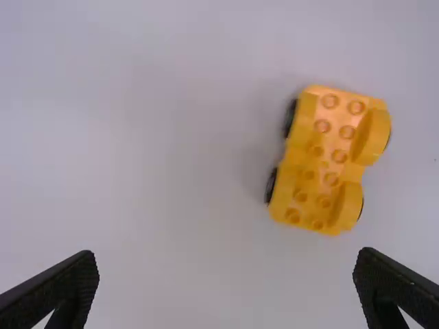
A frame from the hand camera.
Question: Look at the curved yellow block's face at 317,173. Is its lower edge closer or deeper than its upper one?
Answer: deeper

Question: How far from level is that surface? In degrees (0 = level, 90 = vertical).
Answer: 3°

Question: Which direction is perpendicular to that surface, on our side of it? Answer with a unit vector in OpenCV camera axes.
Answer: [-0.15, 0.19, -0.97]

